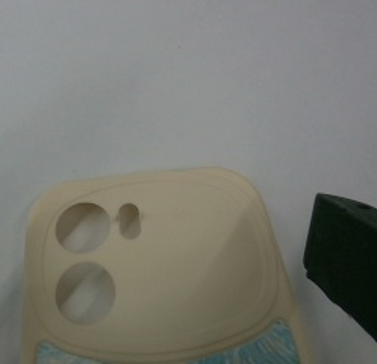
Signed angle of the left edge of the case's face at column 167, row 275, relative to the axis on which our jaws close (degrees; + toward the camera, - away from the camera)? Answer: -2
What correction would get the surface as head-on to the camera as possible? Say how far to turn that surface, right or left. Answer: turn it left by 6°
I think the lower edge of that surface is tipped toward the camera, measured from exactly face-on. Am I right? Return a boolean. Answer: true
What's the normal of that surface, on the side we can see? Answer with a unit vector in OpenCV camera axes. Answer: [0.15, -0.50, -0.86]
